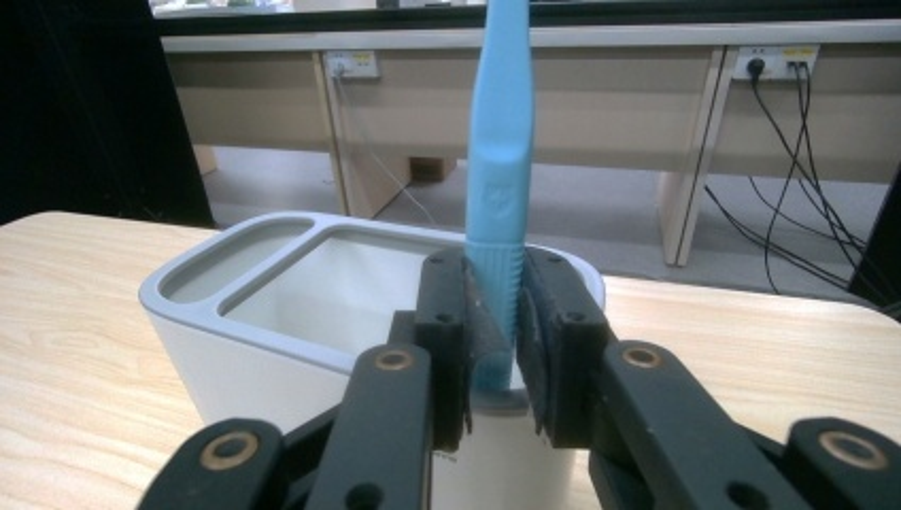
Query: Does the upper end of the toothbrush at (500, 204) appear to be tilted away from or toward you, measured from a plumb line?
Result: Away.
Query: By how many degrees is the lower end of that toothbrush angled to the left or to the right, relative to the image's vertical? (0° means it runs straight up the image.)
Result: 0 deg.
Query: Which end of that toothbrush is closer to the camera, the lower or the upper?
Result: Upper.
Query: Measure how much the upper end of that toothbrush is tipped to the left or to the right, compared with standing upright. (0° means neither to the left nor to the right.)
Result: 1 deg left.
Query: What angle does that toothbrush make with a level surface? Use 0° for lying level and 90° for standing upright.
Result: 74 deg.
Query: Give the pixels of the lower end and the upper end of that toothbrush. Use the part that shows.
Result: (501, 391) and (499, 0)
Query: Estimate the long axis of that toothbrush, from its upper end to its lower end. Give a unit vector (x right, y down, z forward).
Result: x=0.03, y=0.97, z=0.25
